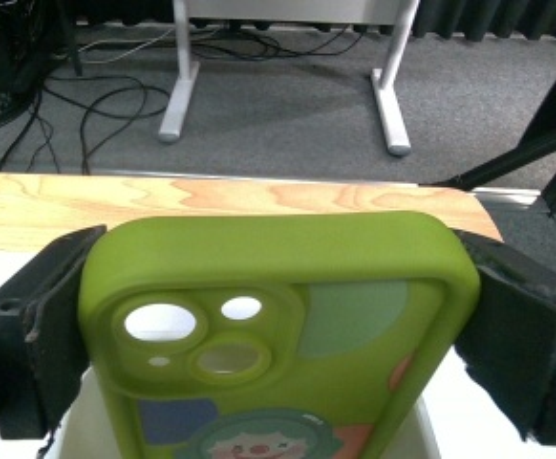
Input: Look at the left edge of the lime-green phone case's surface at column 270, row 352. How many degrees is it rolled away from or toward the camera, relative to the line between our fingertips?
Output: toward by 4 deg
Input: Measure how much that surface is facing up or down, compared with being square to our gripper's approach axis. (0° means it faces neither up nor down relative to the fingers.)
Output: down by 16 deg
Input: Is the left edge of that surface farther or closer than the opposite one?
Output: closer
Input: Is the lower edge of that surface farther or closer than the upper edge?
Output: farther
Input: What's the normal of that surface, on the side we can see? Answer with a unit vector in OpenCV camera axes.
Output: [0.17, 0.55, -0.82]
